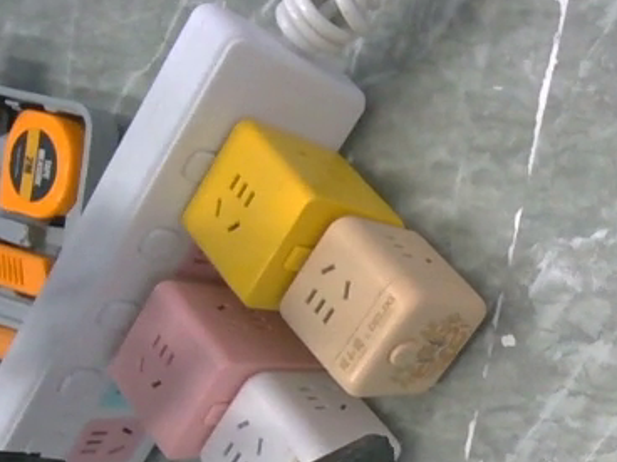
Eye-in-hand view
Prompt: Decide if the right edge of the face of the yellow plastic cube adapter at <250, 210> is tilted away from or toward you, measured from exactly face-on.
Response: toward me

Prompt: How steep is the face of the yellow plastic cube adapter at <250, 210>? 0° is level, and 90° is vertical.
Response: 5°

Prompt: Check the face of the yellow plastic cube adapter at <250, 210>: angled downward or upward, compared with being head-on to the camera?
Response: upward

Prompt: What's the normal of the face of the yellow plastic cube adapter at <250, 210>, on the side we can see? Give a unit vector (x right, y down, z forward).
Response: [-0.71, -0.16, -0.68]

